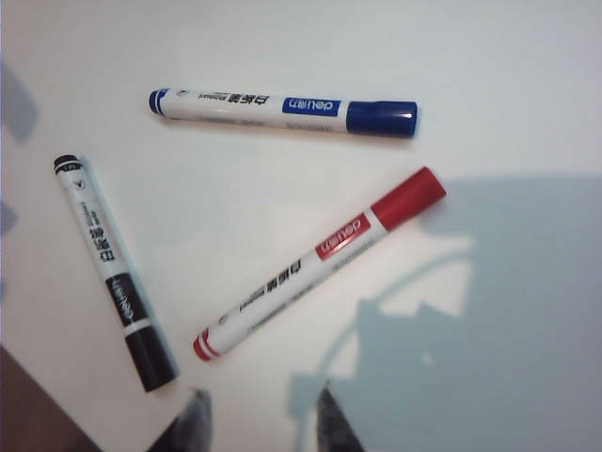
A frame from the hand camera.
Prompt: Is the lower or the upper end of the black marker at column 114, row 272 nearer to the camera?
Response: lower

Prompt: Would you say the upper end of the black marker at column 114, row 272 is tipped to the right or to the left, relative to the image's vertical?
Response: left

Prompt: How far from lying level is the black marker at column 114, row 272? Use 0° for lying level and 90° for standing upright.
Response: 0 degrees

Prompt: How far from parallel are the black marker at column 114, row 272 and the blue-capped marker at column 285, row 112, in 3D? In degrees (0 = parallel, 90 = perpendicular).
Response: 50 degrees

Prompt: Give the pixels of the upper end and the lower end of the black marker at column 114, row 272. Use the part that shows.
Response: column 65, row 155 and column 161, row 385

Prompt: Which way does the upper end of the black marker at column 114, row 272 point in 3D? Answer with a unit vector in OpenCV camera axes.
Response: [-0.46, -0.86, 0.22]

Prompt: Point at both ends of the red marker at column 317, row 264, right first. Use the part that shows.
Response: column 436, row 179 and column 196, row 352

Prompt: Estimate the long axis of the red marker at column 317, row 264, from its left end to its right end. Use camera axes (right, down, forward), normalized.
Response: [0.77, -0.58, -0.25]

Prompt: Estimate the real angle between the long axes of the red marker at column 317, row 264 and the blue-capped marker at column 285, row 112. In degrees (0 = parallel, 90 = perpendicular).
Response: 45 degrees

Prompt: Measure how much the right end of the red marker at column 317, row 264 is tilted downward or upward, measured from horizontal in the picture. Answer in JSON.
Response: {"direction": "up", "degrees": 36}

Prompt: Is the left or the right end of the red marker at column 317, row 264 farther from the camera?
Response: left

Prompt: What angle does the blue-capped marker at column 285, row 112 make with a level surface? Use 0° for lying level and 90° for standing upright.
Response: 2 degrees

